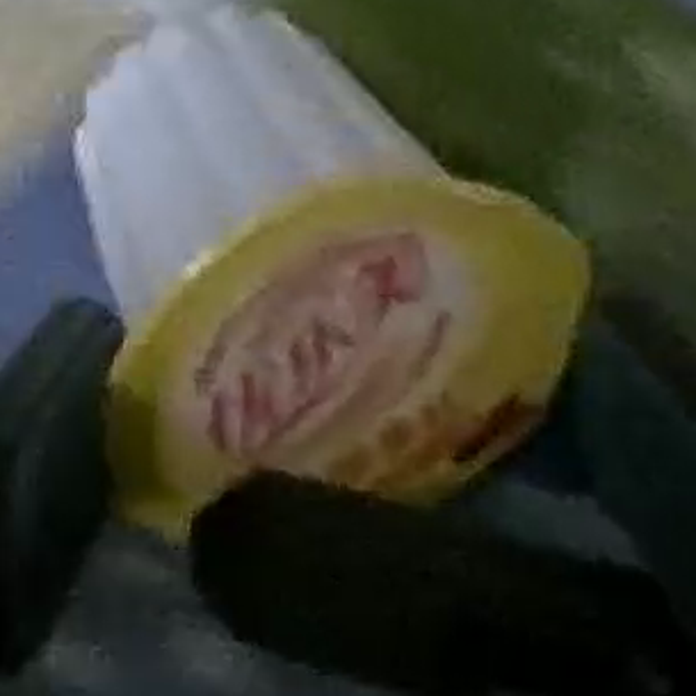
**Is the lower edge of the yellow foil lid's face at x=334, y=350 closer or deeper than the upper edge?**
Deeper.

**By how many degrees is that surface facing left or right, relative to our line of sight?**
24° right.

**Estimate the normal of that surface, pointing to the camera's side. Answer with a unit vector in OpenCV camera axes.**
x=0.38, y=0.42, z=-0.82

